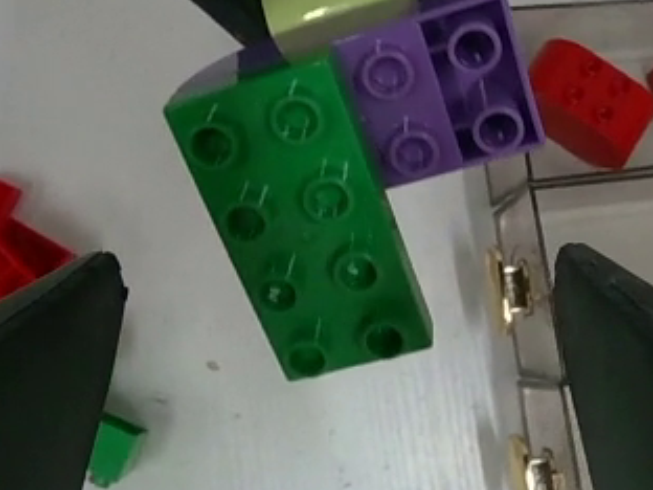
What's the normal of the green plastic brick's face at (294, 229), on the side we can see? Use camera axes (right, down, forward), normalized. (-0.07, 0.48, -0.87)
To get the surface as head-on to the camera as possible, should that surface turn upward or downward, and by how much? turn it 28 deg upward
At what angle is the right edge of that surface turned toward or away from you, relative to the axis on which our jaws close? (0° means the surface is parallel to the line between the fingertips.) 1 deg toward me
